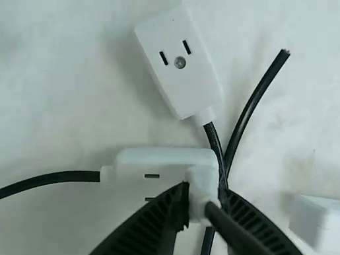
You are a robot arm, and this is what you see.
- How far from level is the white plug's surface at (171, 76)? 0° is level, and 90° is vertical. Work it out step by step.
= Normal (right, down, forward): x=-0.03, y=-0.03, z=-1.00
Up: x=-0.04, y=-0.07, z=-1.00
Result: 2 degrees
